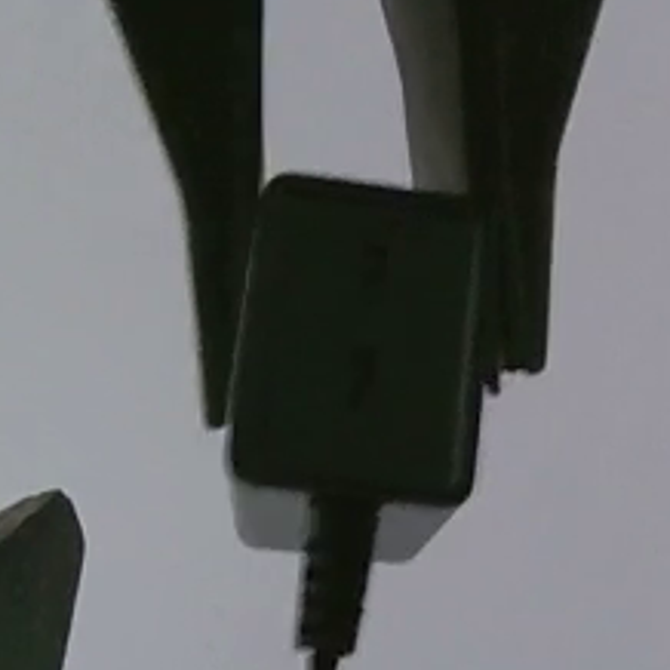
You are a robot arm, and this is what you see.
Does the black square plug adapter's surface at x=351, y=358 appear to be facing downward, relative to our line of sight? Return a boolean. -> false
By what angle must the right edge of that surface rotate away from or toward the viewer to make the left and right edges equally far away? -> turn it 2° away from the viewer
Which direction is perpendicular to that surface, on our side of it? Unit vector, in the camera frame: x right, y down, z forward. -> [-0.04, -0.21, -0.98]
